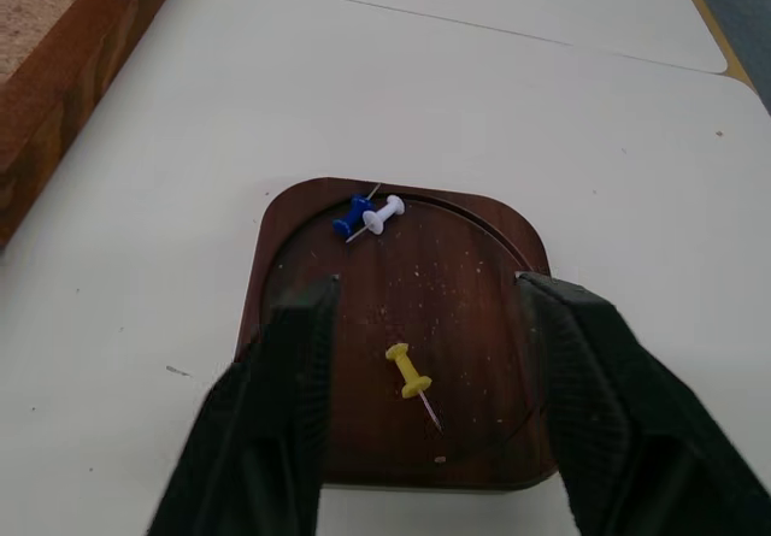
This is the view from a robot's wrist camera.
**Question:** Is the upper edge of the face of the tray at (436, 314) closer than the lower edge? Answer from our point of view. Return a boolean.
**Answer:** False

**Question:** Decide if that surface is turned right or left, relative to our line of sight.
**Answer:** Right

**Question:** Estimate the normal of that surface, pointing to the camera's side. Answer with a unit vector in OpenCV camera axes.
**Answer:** x=0.22, y=-0.50, z=-0.84

